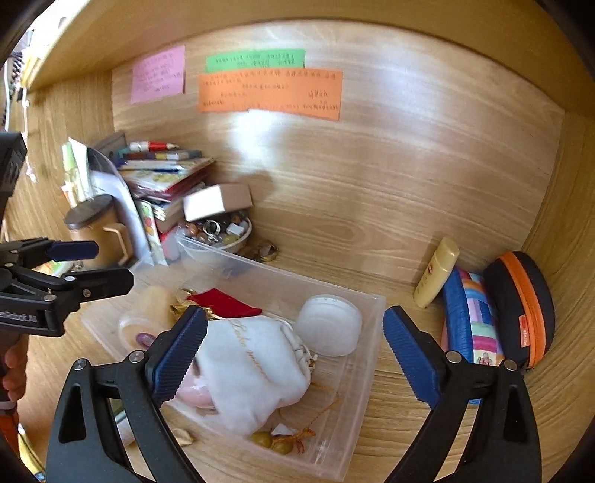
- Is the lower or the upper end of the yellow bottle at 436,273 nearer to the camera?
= upper
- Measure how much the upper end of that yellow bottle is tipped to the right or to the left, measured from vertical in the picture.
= 27° right
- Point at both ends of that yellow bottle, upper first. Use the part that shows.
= 452,239 and 418,306
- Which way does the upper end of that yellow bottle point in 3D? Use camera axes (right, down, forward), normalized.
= [0.07, -0.84, -0.54]
